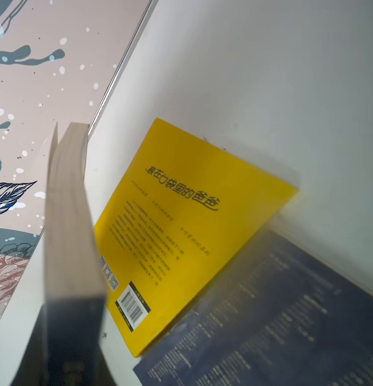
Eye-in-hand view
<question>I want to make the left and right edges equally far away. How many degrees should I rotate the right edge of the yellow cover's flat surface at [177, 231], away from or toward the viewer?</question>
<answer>turn it away from the viewer by 30°</answer>
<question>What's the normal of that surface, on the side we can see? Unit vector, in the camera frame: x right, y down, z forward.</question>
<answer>[-0.47, -0.15, -0.87]</answer>
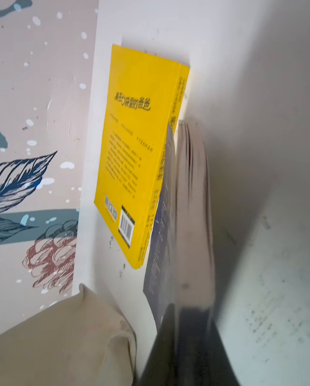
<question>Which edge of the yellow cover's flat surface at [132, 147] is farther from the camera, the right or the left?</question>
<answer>the left edge</answer>
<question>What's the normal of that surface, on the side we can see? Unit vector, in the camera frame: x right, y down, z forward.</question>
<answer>[-0.84, 0.08, -0.54]</answer>
